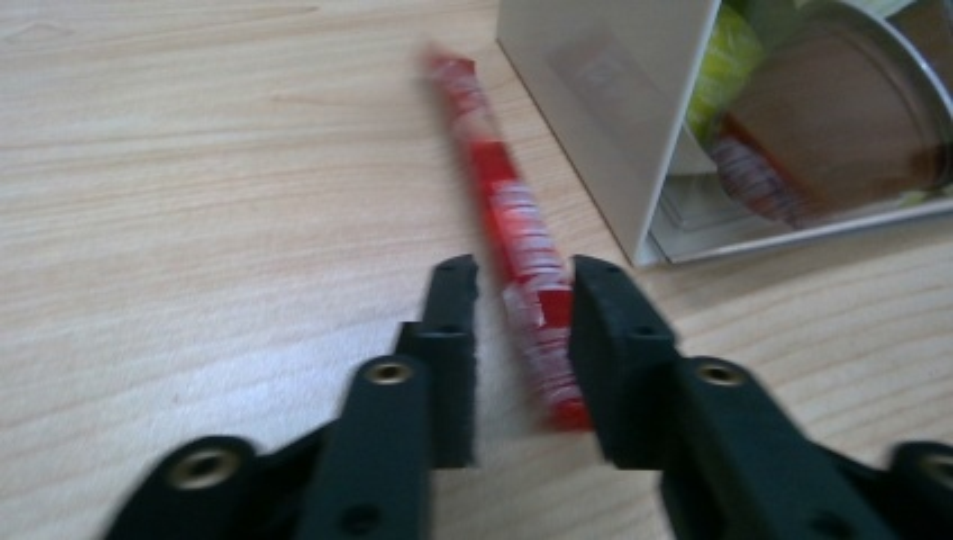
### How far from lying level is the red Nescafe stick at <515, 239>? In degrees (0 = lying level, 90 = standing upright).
1°

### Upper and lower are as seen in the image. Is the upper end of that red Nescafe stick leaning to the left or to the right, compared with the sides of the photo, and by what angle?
18° left

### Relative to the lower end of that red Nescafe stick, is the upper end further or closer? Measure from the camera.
further

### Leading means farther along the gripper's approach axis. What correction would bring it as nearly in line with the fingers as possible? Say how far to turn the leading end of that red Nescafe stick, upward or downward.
turn it 41° down

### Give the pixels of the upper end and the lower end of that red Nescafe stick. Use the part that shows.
<453, 42> and <576, 431>

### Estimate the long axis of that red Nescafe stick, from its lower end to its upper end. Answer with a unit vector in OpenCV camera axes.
[-0.22, -0.84, 0.49]

